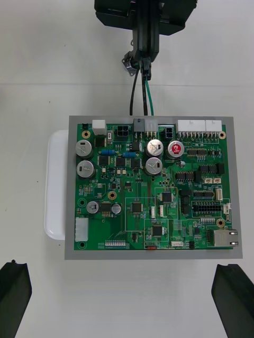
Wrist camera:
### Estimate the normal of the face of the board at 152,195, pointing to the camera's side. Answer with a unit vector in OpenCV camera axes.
x=0.02, y=-0.12, z=-0.99

